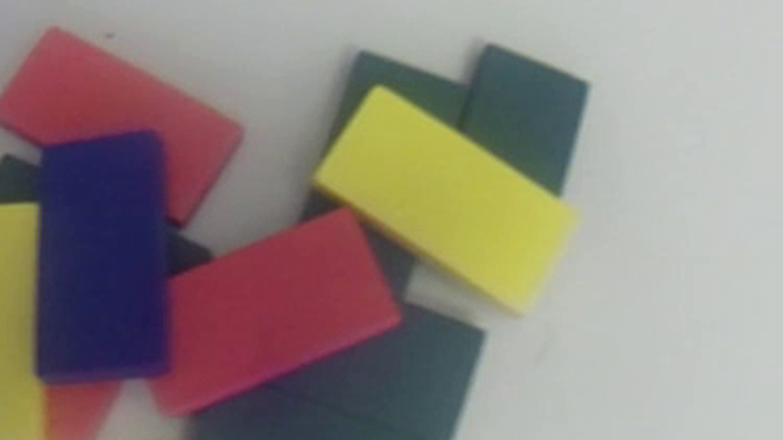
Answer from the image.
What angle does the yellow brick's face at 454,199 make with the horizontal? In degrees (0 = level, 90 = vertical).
1 degree
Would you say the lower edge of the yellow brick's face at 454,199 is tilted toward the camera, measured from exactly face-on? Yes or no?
yes
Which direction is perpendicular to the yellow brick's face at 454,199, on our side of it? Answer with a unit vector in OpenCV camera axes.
x=0.11, y=-0.27, z=-0.96
